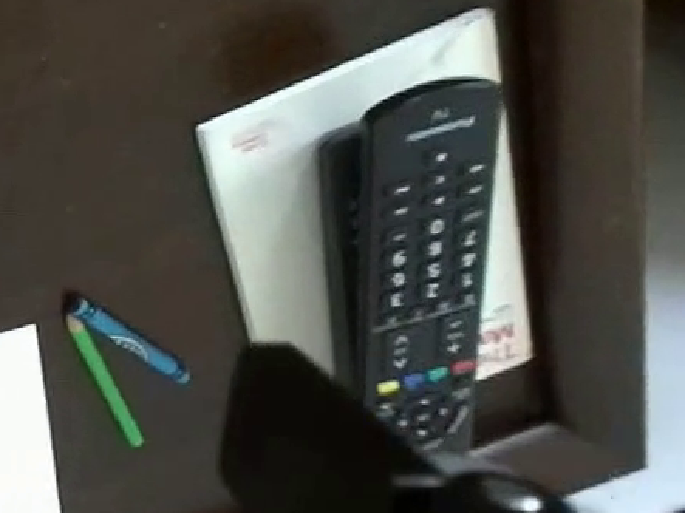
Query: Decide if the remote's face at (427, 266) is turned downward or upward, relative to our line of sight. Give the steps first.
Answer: Normal (right, down, forward): x=0.47, y=0.52, z=-0.71
Result: down
